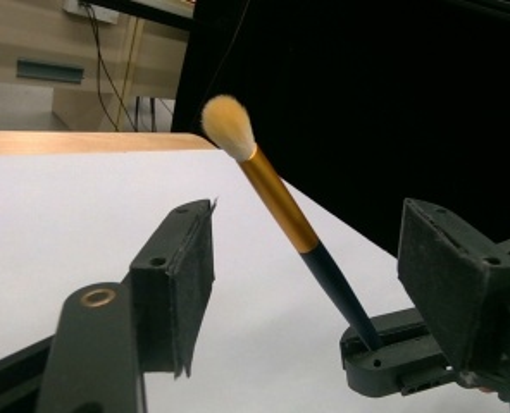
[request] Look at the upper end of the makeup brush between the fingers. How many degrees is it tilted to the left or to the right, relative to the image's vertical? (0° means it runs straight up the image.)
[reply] to the left by 34°
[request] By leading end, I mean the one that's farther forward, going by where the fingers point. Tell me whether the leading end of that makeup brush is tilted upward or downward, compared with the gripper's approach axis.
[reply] downward
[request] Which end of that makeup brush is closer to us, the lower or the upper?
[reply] the upper end
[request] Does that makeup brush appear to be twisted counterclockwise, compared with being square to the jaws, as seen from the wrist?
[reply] yes
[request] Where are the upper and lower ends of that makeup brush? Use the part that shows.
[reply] (x=209, y=100) and (x=378, y=347)
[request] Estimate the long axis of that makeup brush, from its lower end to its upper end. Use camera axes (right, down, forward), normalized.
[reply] x=-0.49, y=-0.66, z=-0.56
